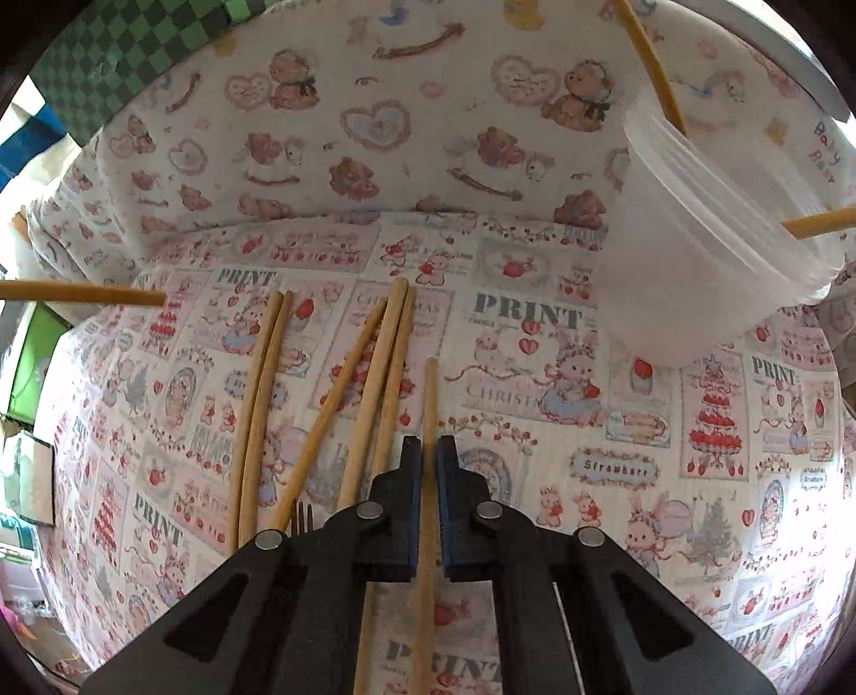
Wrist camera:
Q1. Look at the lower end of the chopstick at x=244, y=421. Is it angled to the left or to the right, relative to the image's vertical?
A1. left

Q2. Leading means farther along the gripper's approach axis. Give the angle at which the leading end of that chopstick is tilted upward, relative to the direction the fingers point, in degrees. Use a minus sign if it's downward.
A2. 53

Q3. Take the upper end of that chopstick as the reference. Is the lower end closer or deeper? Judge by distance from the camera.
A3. closer

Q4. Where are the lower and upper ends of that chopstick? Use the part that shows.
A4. x=231, y=554 and x=277, y=291

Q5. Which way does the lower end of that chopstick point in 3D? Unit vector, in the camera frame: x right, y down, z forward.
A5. x=-0.06, y=0.91, z=-0.42

